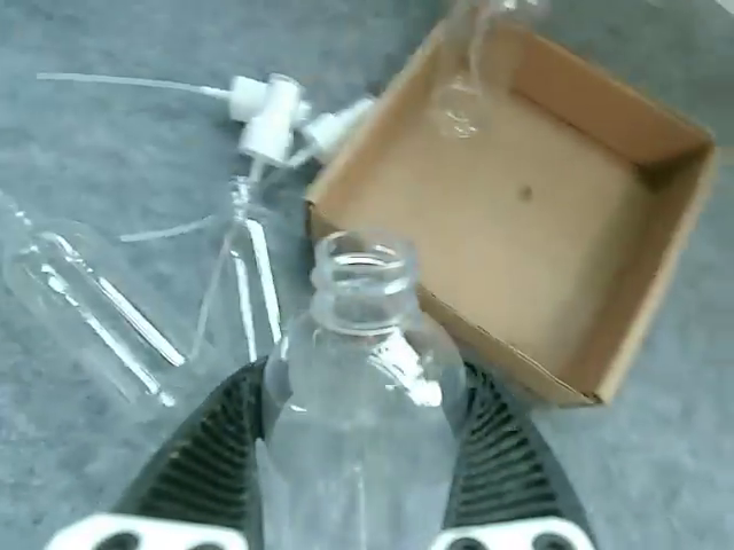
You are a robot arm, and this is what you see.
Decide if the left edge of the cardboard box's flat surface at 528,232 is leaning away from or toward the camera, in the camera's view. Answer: Toward the camera.
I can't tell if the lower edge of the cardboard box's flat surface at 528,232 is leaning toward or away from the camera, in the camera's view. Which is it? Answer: Toward the camera.
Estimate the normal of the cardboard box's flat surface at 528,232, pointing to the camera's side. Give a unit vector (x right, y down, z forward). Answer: x=0.08, y=-0.32, z=-0.94
